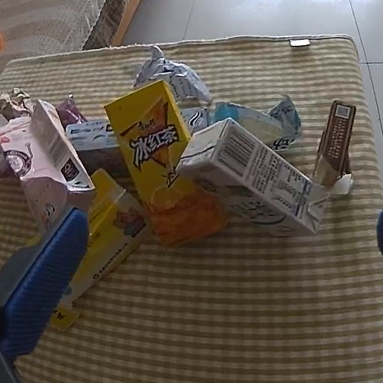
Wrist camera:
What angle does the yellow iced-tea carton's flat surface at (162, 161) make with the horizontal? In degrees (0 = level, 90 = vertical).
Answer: 35°
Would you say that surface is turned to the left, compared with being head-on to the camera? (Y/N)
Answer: Y
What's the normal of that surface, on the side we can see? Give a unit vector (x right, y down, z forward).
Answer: x=-0.12, y=0.15, z=-0.98
